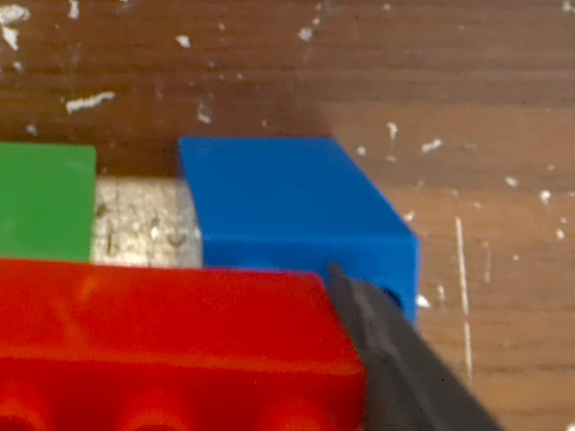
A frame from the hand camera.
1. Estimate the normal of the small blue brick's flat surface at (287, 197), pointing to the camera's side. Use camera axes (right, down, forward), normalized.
x=0.07, y=-0.89, z=-0.45
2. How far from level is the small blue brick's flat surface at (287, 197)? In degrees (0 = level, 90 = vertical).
88 degrees
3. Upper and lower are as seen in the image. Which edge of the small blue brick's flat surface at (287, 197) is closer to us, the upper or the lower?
The lower edge
